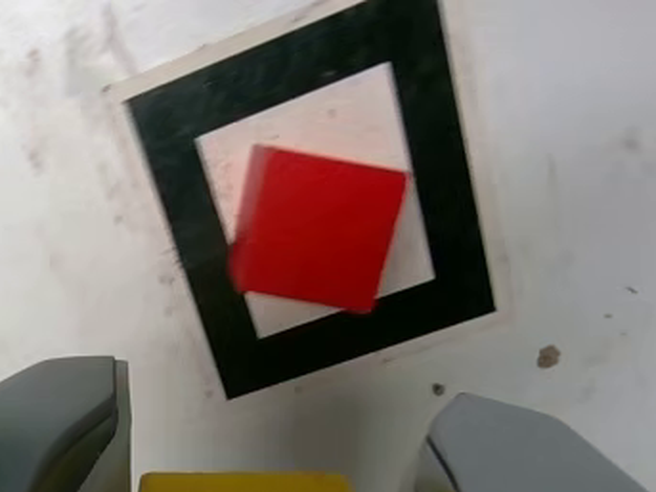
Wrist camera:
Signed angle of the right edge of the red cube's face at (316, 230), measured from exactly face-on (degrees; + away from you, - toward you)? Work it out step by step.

Normal (right, down, forward): x=0.13, y=0.09, z=-0.99
Result: 7

